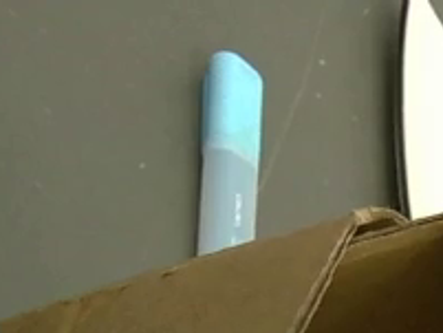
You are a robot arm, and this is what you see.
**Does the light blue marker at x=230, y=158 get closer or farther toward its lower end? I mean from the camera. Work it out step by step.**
Ends: lower x=225, y=256; upper x=235, y=53
Axis, upper to lower (right, down, forward): (-0.10, 0.84, -0.54)
Result: Closer.

